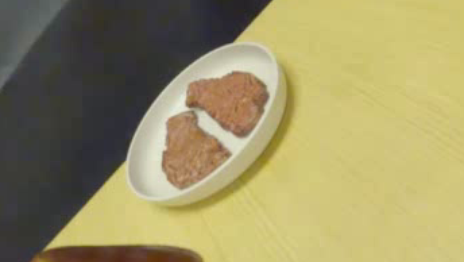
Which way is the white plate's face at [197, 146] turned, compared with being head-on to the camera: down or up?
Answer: Up
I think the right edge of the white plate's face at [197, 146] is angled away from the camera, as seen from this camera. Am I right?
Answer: No
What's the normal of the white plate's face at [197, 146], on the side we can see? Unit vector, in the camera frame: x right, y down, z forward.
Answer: x=-0.62, y=-0.56, z=-0.55
